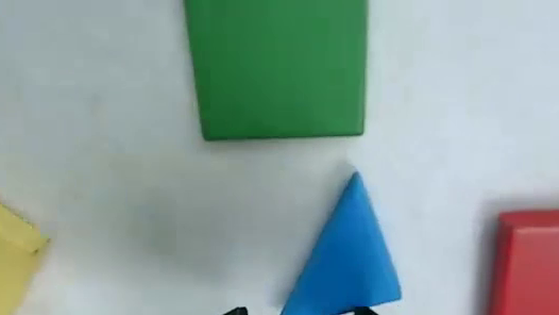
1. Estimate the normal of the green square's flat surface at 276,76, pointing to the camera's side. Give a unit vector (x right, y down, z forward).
x=-0.14, y=0.27, z=-0.95
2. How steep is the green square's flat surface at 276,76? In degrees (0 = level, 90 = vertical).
1 degree
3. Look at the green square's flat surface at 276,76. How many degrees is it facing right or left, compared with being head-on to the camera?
8 degrees left
